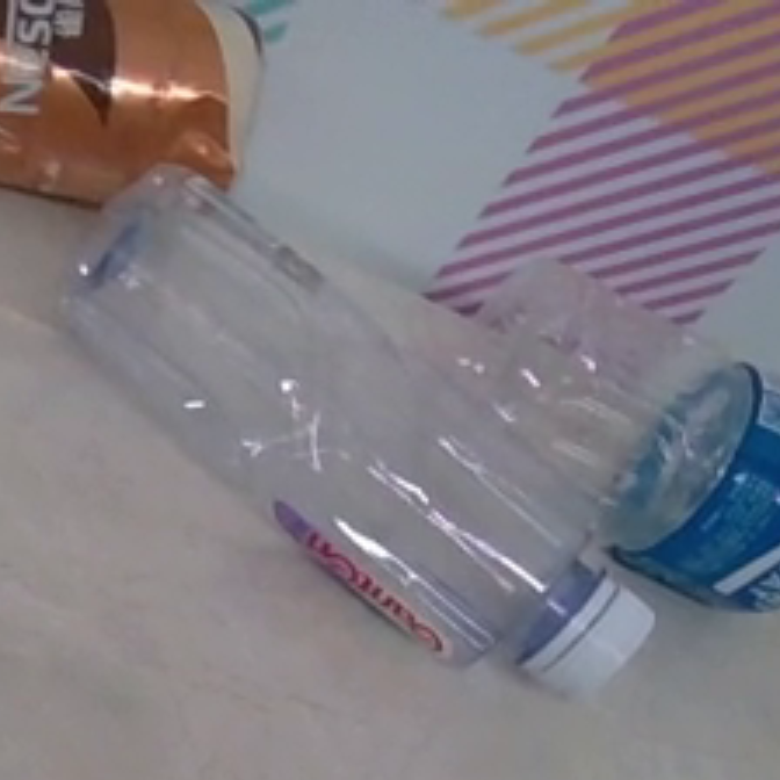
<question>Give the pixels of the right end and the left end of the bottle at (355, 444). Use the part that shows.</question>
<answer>(607, 678) and (104, 213)</answer>
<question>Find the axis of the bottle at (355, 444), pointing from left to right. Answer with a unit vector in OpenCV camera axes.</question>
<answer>[0.73, 0.68, -0.05]</answer>
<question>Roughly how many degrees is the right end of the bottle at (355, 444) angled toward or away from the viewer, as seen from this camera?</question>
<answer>toward the viewer by 2°</answer>
